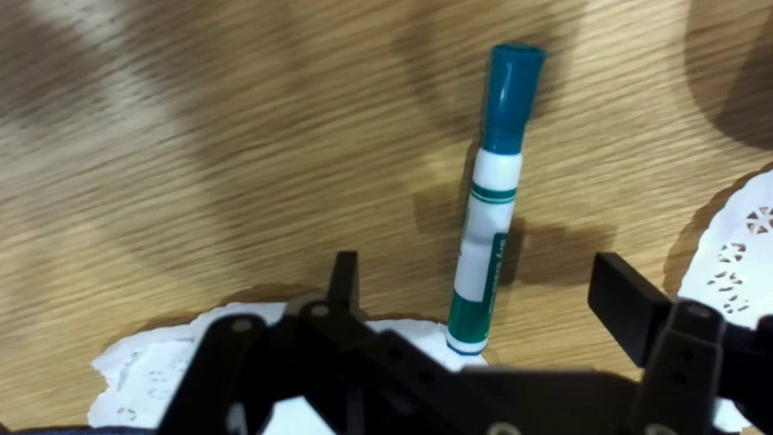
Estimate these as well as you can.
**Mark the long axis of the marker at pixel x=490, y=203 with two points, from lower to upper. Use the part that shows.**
x=461, y=354 and x=521, y=44

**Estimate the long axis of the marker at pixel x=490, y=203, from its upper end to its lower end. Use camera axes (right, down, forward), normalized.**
(-0.06, 0.89, 0.46)

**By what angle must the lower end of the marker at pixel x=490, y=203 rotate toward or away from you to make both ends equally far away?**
turn it 27 deg toward me

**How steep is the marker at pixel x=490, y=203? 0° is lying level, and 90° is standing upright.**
3 deg

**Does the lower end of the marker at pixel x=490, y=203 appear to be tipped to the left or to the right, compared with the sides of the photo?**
left

